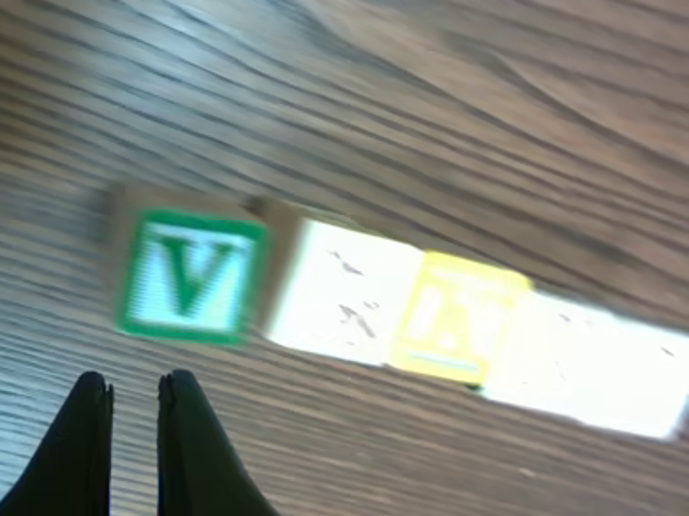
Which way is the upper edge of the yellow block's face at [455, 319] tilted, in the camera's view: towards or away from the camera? Towards
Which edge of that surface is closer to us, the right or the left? Left
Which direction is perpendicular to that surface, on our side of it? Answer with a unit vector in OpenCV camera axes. x=0.46, y=0.27, z=-0.84
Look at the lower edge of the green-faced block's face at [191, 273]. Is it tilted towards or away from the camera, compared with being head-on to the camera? Away
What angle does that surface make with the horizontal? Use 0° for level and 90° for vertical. 2 degrees
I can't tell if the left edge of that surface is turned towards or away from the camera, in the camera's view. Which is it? Towards
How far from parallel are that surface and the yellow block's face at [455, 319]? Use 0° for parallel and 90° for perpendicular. 2 degrees
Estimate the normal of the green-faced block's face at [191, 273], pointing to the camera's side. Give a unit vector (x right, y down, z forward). x=0.43, y=0.28, z=-0.86
